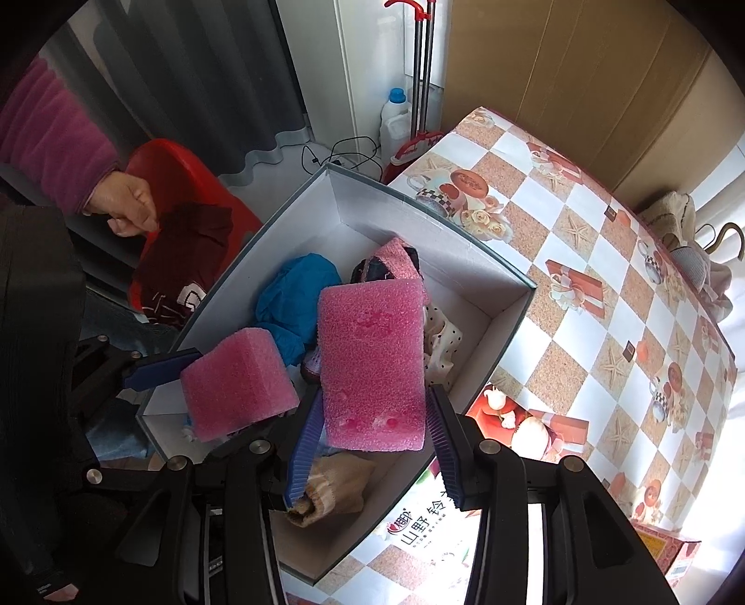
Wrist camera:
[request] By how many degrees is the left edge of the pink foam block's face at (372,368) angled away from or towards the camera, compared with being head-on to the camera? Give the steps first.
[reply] Normal (right, down, forward): [-0.21, -0.13, -0.97]
Result: away by 12°
